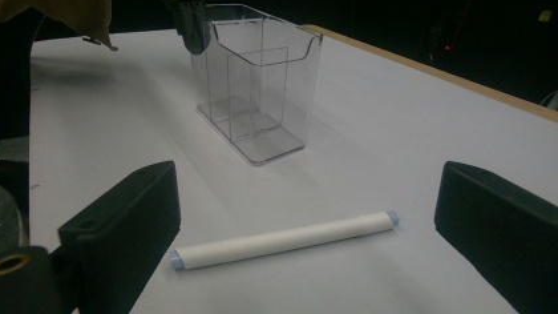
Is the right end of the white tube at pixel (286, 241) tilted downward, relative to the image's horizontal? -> No
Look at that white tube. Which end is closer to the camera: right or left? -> Left
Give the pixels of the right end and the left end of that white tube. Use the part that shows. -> (398, 219) and (171, 261)
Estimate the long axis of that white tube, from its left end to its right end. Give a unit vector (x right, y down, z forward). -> (0.97, -0.11, 0.23)
